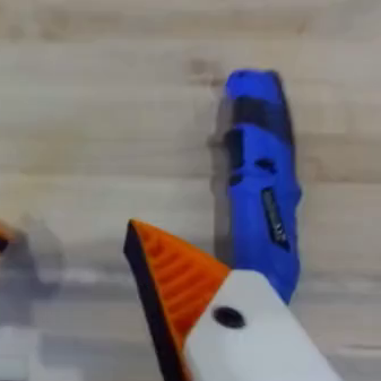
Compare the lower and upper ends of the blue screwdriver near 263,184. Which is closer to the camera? The lower end
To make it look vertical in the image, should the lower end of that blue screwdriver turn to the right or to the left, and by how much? Turn it 4° to the left
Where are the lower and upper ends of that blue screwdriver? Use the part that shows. 270,301 and 255,67
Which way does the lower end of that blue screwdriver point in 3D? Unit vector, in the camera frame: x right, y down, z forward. x=0.02, y=0.97, z=-0.26
